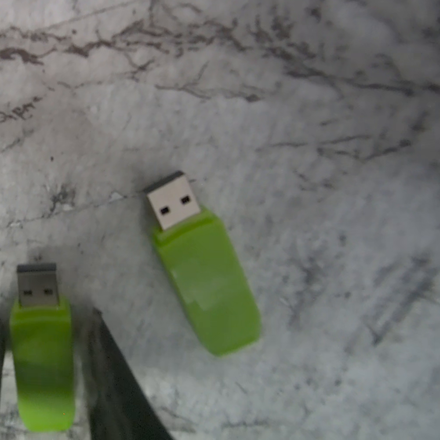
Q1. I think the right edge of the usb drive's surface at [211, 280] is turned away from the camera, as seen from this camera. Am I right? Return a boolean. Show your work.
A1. Normal (right, down, forward): [0.42, 0.40, -0.82]
Result: true

